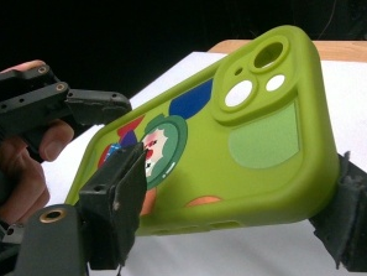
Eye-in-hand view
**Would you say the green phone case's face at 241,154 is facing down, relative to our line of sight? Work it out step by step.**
Normal (right, down, forward): (-0.71, -0.47, -0.53)
Result: Nope

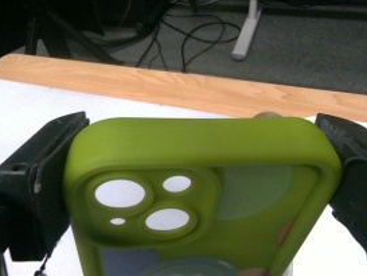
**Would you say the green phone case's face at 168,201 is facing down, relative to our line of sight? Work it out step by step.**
Normal (right, down, forward): (0.14, 0.65, -0.75)
Result: Yep

